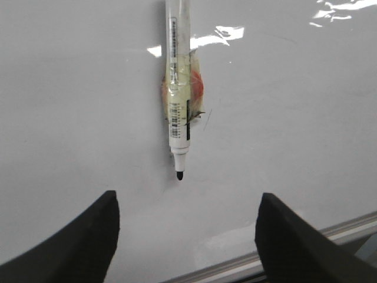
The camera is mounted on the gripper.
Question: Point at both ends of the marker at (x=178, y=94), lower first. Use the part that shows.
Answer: (x=179, y=180) and (x=178, y=0)

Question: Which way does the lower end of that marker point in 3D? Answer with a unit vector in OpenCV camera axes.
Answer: x=0.00, y=0.98, z=0.20

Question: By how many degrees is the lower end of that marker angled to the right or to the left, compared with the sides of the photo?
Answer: 0°

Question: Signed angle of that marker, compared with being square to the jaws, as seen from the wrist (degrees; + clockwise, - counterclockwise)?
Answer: -2

